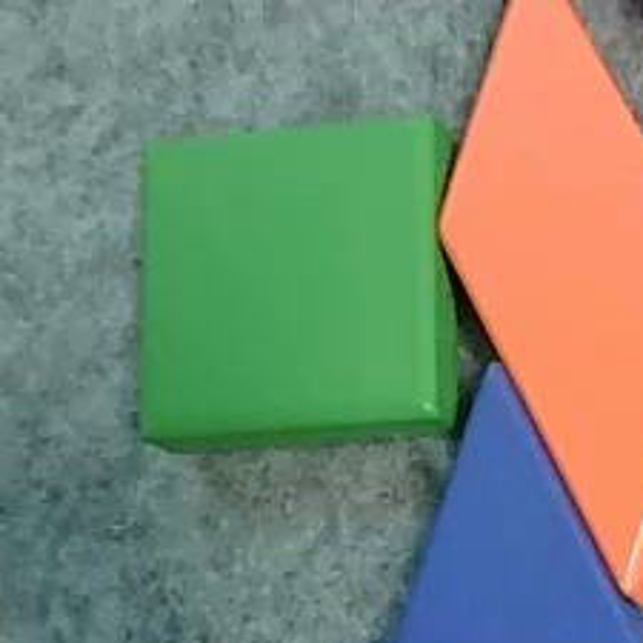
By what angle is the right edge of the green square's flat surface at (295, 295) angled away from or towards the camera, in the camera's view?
Towards by 31°.
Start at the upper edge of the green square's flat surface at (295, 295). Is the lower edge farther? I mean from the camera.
No.
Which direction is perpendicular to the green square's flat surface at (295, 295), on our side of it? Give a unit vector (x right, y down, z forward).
x=-0.47, y=-0.33, z=-0.82
